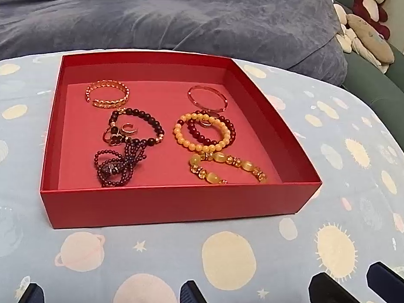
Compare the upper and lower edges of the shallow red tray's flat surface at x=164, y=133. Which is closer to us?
The lower edge.
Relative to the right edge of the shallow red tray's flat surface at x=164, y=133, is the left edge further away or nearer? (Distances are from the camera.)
Nearer.
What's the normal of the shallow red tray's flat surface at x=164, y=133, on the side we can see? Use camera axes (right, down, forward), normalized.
x=0.24, y=-0.71, z=-0.66
